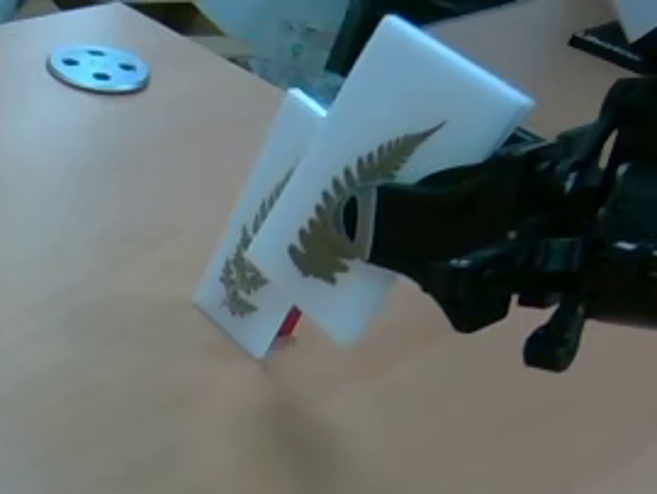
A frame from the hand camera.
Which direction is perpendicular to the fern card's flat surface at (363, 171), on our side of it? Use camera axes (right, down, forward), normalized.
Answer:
x=-0.63, y=0.10, z=-0.77
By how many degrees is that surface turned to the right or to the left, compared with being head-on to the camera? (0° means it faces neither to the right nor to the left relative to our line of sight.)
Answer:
38 deg left
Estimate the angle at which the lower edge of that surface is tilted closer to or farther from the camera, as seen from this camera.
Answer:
4 deg farther
